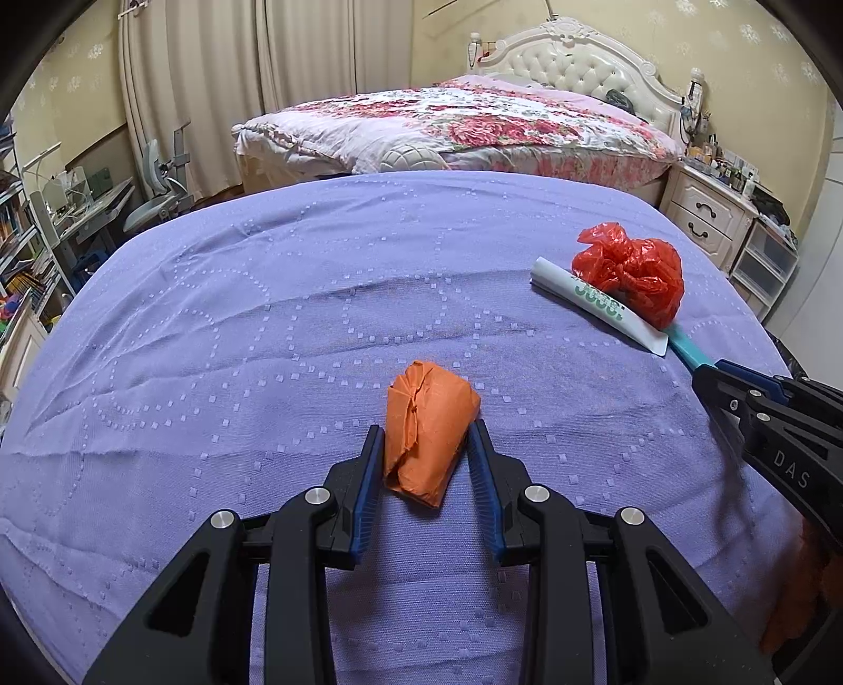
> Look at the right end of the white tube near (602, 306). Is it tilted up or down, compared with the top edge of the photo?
Down
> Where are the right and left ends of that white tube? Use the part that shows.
(667, 350) and (533, 267)
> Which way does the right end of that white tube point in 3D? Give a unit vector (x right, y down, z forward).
x=0.76, y=0.51, z=-0.40
